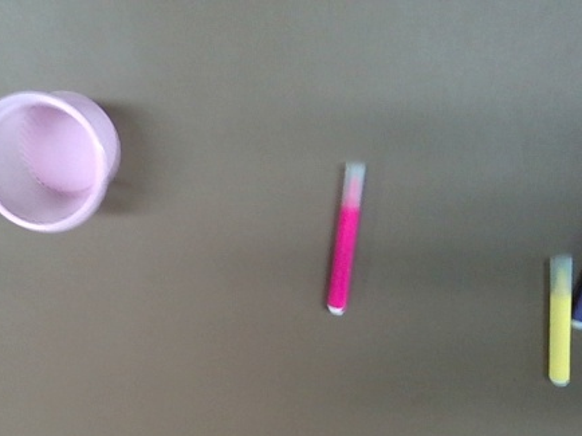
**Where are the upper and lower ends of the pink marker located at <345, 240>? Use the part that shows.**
<356, 162> and <335, 314>

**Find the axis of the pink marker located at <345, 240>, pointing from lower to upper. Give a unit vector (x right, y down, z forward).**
[0.07, -0.98, -0.19]

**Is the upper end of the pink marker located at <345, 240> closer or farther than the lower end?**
Closer.

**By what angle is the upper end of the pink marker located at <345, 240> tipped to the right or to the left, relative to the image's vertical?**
8 deg right.

